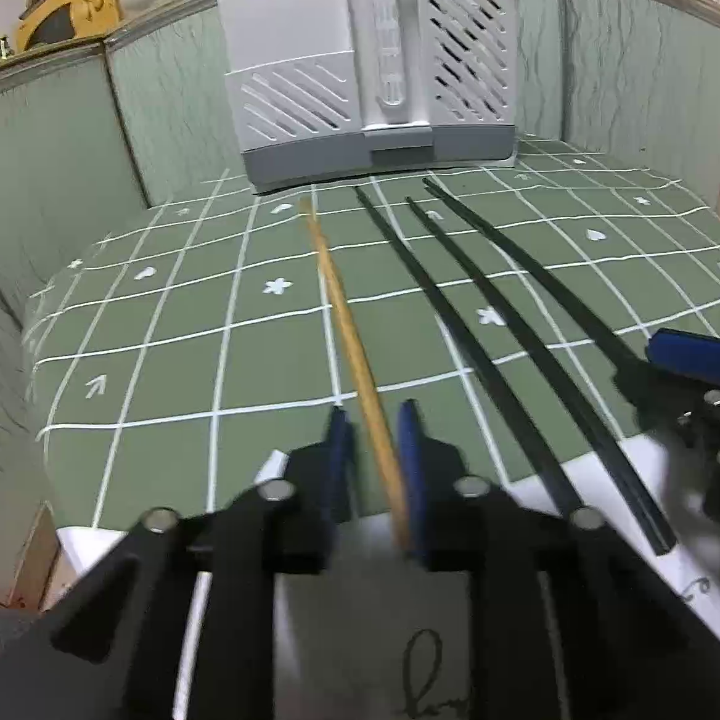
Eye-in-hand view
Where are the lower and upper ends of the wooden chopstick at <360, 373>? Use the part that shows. <415, 548> and <307, 196>
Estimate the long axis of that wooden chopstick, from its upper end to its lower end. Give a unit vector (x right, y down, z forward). x=0.23, y=0.72, z=-0.66
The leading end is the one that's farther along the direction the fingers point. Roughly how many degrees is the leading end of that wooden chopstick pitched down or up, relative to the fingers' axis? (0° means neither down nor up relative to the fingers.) 27 degrees up
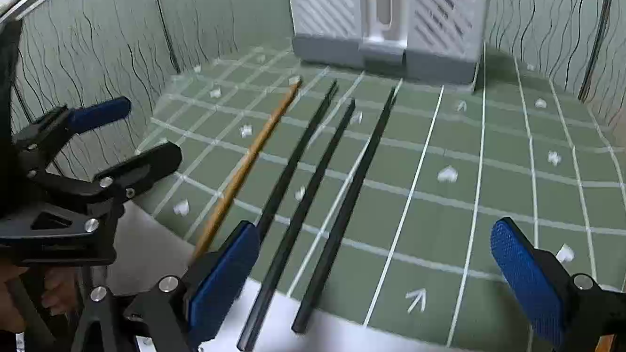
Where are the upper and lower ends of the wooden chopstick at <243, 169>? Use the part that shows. <301, 78> and <195, 264>
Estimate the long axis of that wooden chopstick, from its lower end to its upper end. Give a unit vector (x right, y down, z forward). x=0.30, y=-0.76, z=0.58
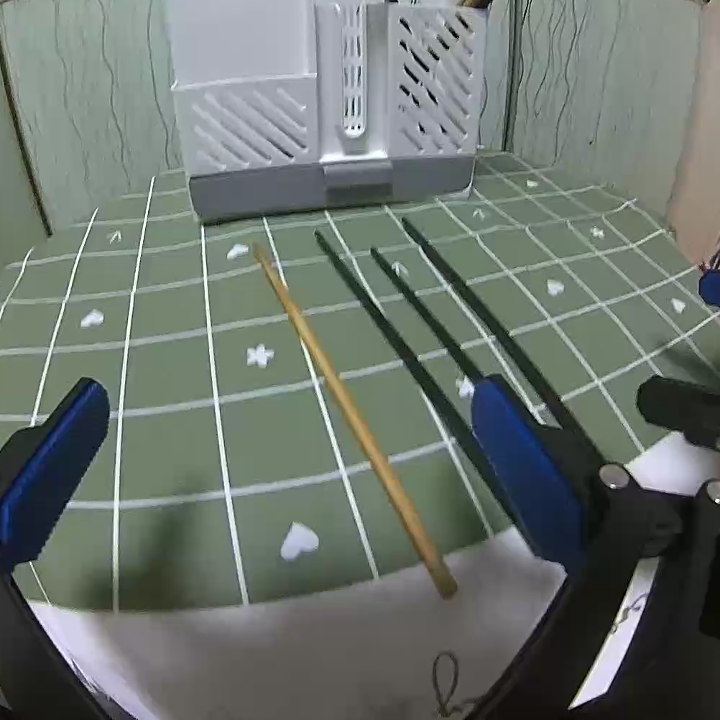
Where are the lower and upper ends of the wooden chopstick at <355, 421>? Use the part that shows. <455, 594> and <256, 244>
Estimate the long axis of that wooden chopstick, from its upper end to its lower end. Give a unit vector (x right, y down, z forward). x=0.45, y=0.70, z=-0.56
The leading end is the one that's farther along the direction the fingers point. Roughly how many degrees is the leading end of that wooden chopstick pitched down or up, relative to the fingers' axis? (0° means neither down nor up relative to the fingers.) 20 degrees up
